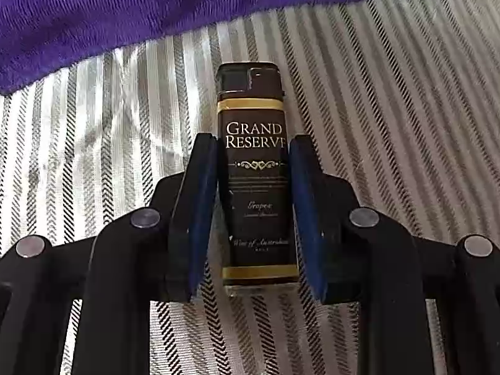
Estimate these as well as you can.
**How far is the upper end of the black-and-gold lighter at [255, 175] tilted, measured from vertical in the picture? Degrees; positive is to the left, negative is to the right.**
3

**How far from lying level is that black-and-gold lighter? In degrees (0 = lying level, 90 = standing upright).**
1 deg

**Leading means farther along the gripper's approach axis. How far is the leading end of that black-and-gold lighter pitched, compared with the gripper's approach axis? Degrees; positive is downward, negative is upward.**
-43

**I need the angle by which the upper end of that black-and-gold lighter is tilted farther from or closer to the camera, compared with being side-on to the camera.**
farther by 14 deg

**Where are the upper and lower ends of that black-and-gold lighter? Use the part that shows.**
[249, 62] and [260, 286]

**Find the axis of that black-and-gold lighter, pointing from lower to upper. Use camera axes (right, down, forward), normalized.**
(-0.04, -0.98, 0.18)

